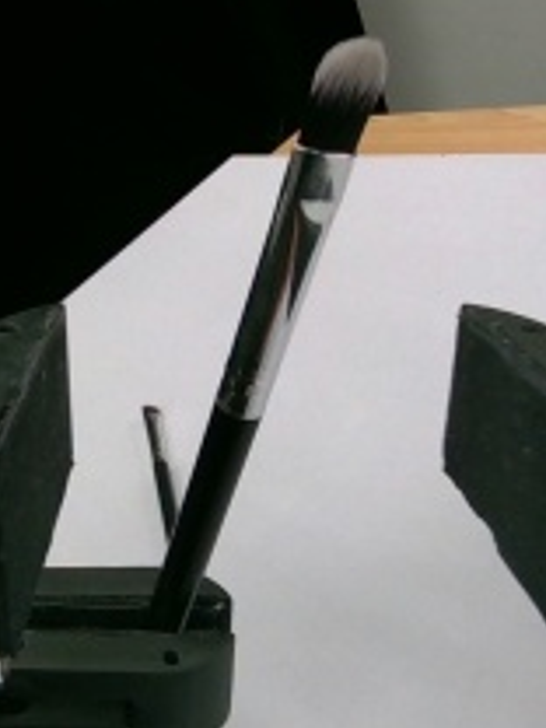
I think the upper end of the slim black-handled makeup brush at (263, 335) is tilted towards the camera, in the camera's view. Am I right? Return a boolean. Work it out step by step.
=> Ends: upper (364, 36); lower (161, 633)
Axis, lower to upper (right, down, forward): (0.29, -0.82, -0.50)
Result: True
